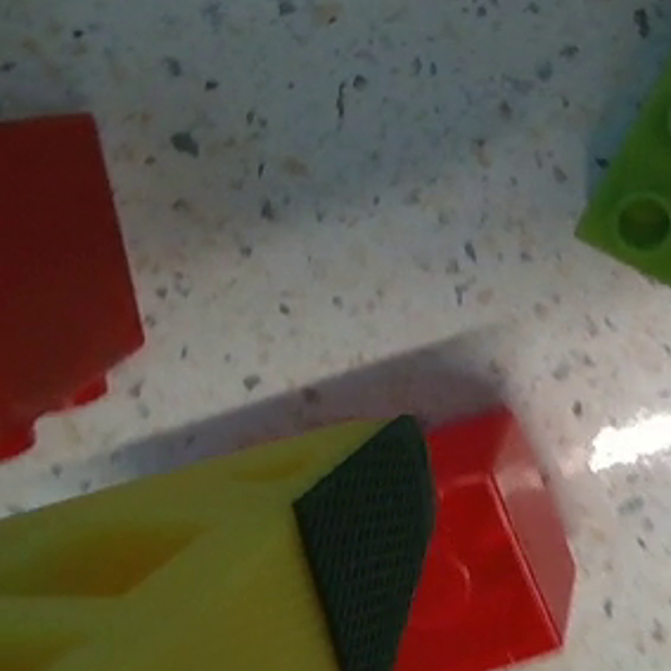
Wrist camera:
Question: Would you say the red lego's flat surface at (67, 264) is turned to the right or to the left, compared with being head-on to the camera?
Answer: right

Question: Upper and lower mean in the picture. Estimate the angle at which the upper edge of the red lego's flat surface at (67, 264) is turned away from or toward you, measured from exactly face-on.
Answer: away by 7 deg

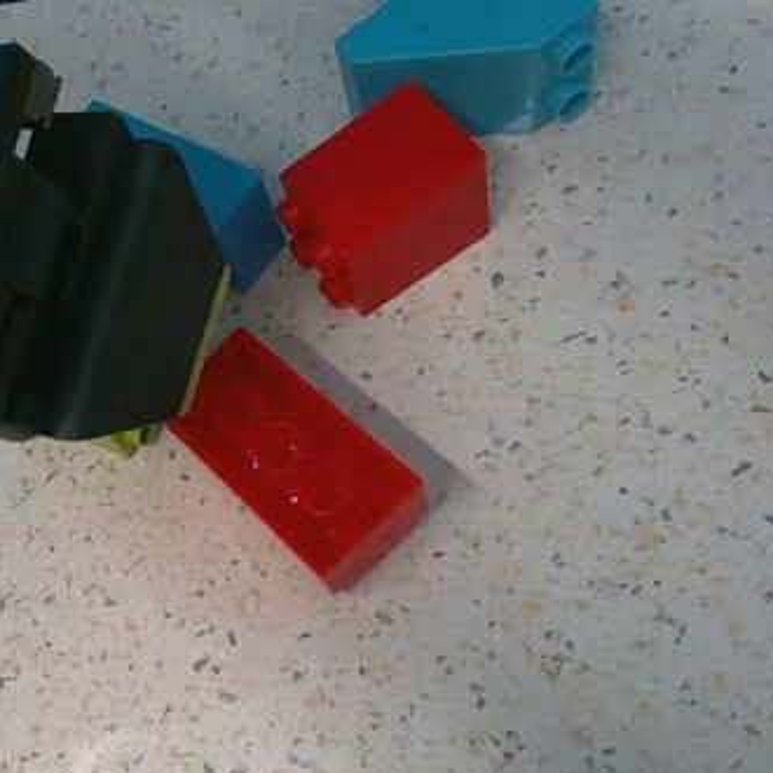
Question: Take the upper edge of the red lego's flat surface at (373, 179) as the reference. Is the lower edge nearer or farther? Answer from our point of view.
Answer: nearer

